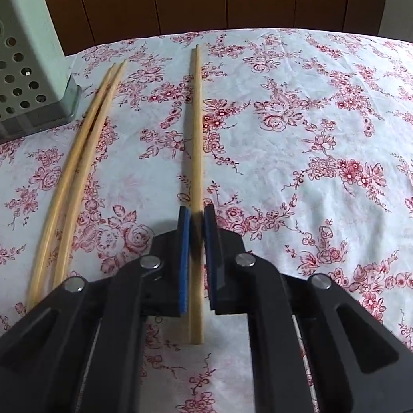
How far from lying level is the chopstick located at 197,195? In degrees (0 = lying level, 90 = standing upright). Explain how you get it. Ends: upper 197,45; lower 196,344
Axis, lower to upper (right, down, forward): (-0.02, -0.89, 0.46)
Up: (-0.04, -0.46, -0.89)
Result: 0 degrees
